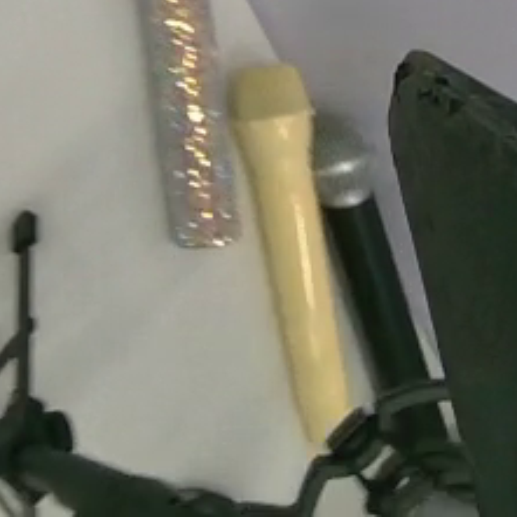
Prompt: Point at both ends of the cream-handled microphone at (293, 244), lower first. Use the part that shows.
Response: (329, 444) and (261, 66)

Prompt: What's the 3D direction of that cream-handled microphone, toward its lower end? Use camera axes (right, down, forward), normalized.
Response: [0.16, 0.93, 0.33]

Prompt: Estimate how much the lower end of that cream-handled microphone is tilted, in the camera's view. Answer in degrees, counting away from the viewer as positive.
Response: 19

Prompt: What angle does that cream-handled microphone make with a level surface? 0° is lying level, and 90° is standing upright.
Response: 6 deg

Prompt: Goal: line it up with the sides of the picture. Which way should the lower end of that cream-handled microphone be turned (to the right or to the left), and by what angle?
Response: Turn it 10 deg left

